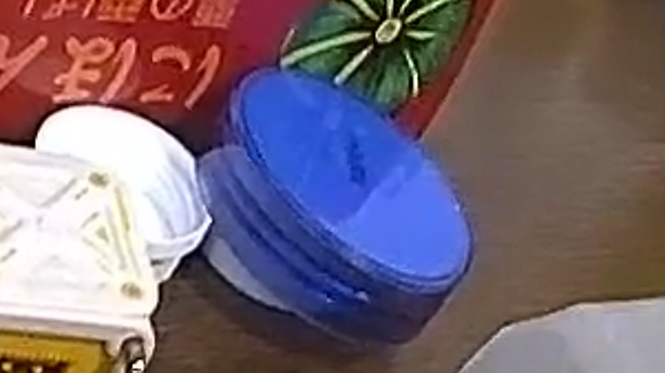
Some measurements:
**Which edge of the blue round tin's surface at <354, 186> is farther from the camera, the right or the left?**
right

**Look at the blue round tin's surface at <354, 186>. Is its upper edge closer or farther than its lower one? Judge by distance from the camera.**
farther

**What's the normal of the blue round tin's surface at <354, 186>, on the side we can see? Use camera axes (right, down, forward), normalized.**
[0.54, -0.70, -0.47]

